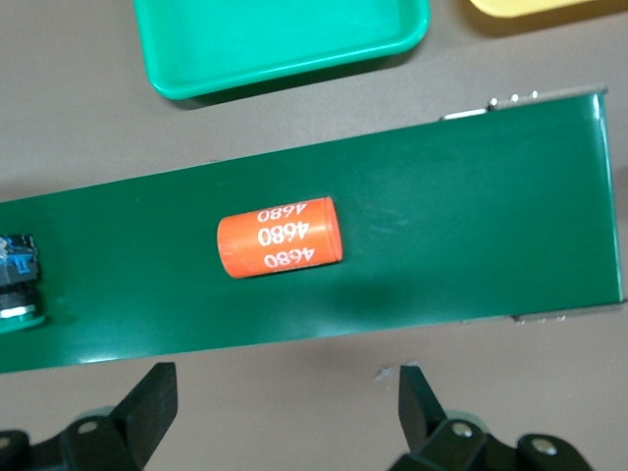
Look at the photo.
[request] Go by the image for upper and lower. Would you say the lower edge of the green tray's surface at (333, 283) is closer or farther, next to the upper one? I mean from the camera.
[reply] farther
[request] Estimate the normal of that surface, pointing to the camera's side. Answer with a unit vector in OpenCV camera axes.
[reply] x=-0.13, y=0.08, z=-0.99
